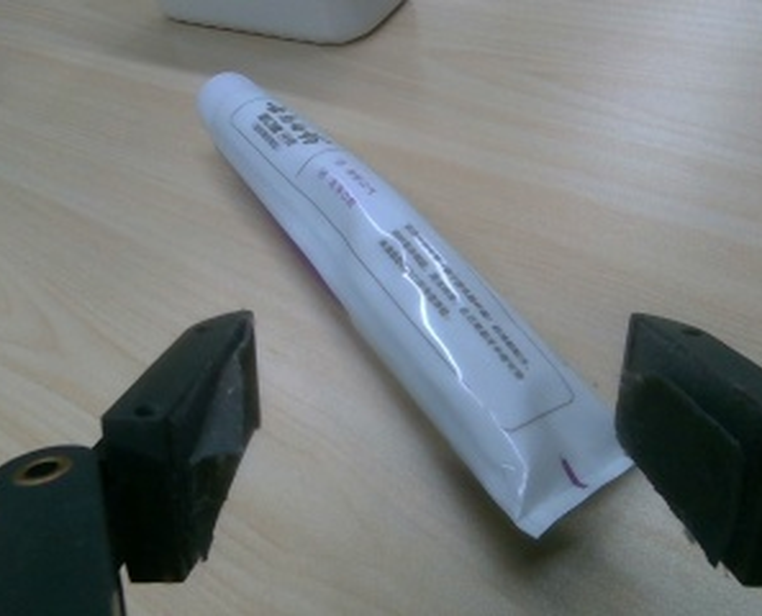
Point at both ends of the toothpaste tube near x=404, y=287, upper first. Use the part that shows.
x=213, y=76 and x=595, y=497
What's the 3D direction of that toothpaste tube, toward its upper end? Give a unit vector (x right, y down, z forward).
[-0.55, -0.65, 0.52]
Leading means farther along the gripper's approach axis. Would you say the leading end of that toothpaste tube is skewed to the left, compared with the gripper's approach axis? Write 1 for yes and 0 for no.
1
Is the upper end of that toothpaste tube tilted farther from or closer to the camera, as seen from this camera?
farther
